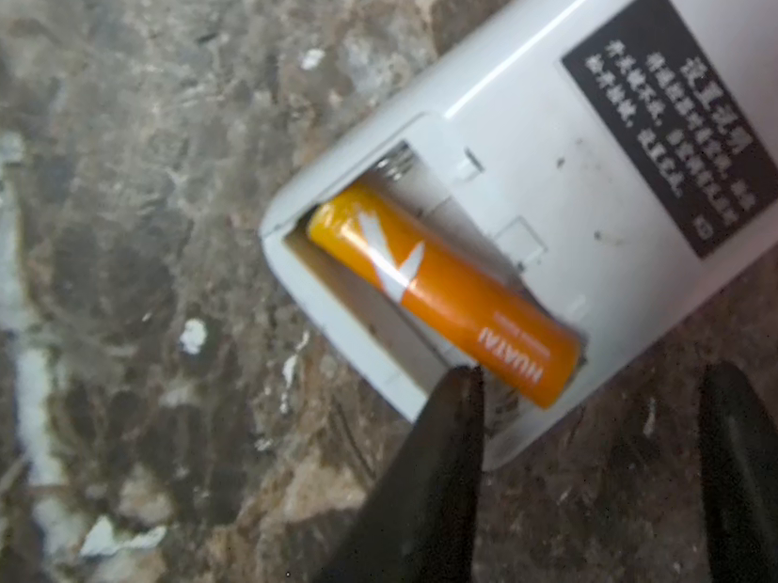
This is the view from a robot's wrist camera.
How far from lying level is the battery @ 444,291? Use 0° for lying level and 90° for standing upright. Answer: 6 deg
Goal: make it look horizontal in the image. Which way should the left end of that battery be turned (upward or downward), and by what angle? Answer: Turn it 37 deg down
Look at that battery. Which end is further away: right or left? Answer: Right
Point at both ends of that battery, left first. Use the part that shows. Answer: 322,198 and 567,385
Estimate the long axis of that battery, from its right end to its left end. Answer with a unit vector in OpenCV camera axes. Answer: x=-0.81, y=-0.58, z=-0.11
